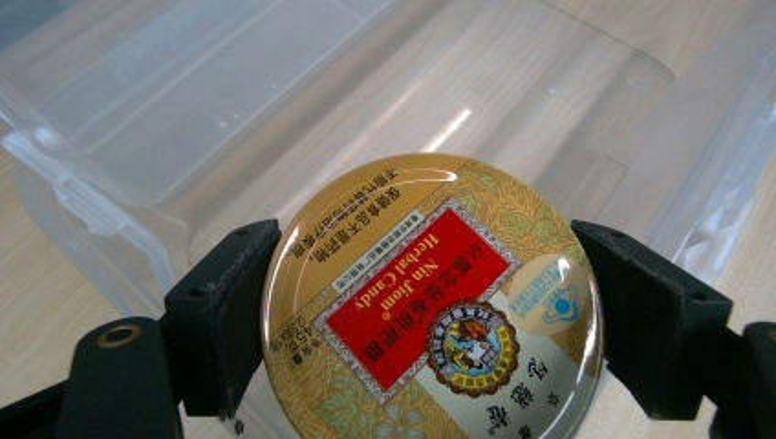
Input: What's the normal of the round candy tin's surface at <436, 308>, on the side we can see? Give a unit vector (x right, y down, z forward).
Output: [0.01, -0.30, -0.96]
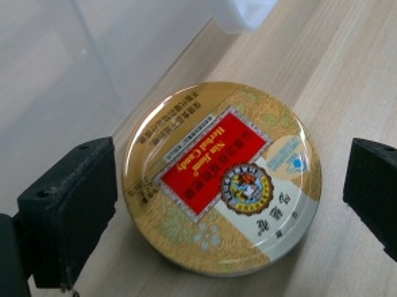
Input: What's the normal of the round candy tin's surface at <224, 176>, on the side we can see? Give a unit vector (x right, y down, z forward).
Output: [-0.01, -0.36, -0.93]
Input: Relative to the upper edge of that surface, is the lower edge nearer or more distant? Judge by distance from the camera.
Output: nearer
